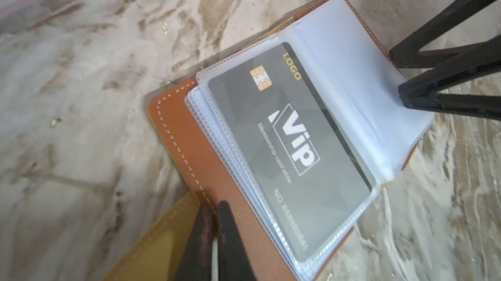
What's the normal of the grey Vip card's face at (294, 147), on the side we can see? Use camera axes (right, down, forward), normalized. x=0.39, y=-0.09, z=-0.92
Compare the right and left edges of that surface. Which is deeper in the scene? Right.
